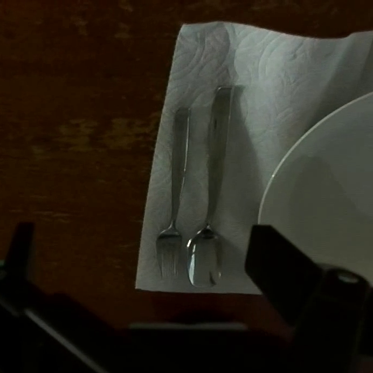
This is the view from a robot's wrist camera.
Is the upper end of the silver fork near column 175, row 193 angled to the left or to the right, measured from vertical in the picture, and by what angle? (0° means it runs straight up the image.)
right by 7°
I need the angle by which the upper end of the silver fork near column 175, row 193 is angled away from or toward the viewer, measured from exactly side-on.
toward by 28°
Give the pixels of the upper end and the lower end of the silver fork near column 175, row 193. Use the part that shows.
column 185, row 108 and column 165, row 277
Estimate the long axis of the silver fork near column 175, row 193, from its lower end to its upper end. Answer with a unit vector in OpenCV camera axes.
(0.11, -0.90, -0.43)
